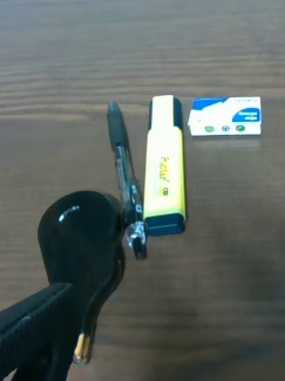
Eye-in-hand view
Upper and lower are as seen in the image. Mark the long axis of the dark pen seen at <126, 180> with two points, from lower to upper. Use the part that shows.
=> <141, 259> and <112, 101>
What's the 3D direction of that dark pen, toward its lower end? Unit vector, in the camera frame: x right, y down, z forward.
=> (0.16, 0.76, -0.64)
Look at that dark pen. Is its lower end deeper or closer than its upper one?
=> Closer.
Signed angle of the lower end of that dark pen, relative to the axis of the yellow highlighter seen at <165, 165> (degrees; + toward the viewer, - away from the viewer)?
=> 5
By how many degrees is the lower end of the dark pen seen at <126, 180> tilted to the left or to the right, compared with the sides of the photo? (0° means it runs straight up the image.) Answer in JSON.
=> {"direction": "right", "degrees": 10}
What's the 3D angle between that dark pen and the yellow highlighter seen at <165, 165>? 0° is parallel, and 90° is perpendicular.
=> 12°.
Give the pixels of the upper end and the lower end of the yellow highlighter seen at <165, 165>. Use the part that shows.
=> <166, 95> and <164, 234>
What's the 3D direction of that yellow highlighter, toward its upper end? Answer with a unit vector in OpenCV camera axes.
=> (0.04, -0.82, 0.57)
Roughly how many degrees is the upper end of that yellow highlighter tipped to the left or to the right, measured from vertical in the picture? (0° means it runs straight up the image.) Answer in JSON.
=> {"direction": "right", "degrees": 1}
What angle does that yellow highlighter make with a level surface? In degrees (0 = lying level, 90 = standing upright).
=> 1°.
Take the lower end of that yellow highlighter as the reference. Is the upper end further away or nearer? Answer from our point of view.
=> Further away.
